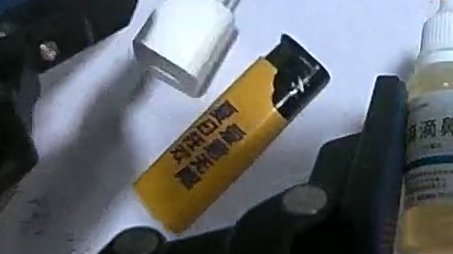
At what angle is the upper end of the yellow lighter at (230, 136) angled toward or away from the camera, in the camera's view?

Toward by 2 degrees.

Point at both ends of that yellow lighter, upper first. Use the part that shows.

(309, 54) and (152, 218)

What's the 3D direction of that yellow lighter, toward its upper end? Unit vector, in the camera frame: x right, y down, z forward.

(0.69, -0.72, -0.02)

